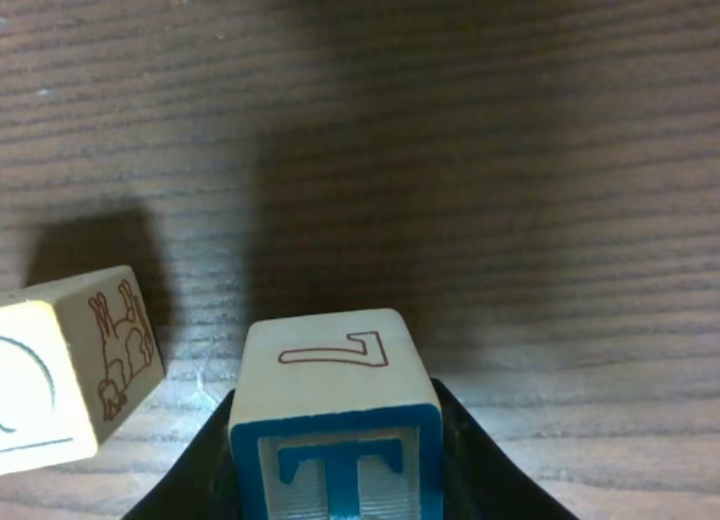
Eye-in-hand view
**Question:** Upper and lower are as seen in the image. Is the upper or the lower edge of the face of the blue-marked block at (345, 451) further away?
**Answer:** the lower edge

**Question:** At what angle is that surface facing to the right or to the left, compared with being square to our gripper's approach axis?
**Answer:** to the right by 3°

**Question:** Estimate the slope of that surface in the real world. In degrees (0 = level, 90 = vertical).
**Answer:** 7°

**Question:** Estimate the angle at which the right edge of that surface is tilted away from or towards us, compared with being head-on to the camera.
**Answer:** away from us by 6°

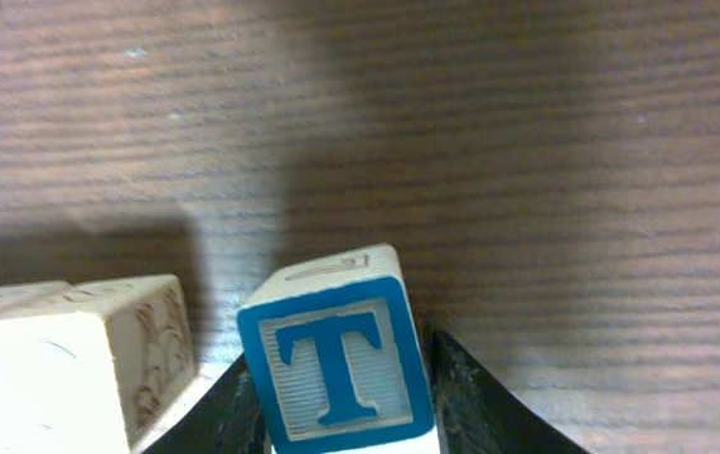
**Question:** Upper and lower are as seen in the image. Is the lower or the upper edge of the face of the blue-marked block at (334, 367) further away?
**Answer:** the lower edge

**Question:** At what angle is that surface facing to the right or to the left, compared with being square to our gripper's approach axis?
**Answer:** to the left by 2°

